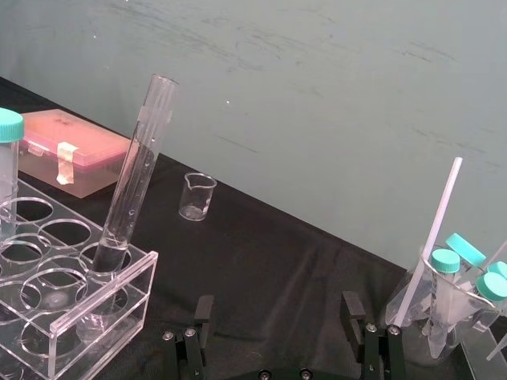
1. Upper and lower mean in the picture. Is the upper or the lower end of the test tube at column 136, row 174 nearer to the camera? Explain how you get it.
Ends: upper column 168, row 79; lower column 105, row 273
Axis, lower to upper (right, down, forward): [0.36, -0.92, -0.17]
Result: The upper end.
